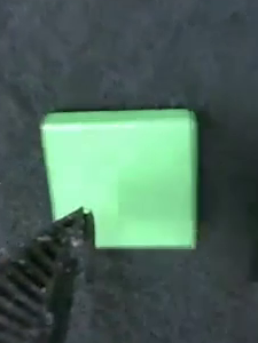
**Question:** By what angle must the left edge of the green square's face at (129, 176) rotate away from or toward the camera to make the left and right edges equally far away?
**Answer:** Turn it toward the camera by 4 degrees.

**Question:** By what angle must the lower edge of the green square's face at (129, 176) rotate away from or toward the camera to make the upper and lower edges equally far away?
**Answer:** Turn it toward the camera by 29 degrees.

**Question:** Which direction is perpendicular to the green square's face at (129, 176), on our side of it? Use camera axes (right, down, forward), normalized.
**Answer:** x=-0.06, y=0.47, z=-0.88

